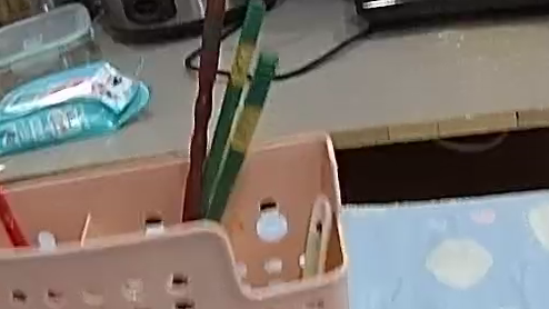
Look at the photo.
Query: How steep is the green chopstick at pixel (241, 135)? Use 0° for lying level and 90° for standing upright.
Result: 63°
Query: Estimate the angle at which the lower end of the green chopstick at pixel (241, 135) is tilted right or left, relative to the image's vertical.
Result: left by 19°
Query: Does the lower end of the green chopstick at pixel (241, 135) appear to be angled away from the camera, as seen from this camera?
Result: yes
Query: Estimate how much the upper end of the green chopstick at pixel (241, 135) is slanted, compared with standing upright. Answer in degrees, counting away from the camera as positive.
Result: -5
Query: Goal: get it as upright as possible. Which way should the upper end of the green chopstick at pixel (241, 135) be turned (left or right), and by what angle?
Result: turn it left by 27°
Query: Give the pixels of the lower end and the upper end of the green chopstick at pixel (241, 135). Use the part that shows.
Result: (211, 220) and (270, 50)
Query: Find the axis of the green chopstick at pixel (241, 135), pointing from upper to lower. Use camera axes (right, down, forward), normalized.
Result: x=-0.32, y=0.81, z=0.49
